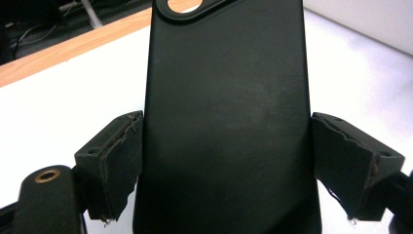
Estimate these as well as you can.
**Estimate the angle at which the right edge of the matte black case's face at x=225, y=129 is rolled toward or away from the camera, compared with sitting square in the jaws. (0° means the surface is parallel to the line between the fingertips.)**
0 degrees

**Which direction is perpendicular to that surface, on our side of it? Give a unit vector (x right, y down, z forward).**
x=-0.01, y=-0.12, z=-0.99

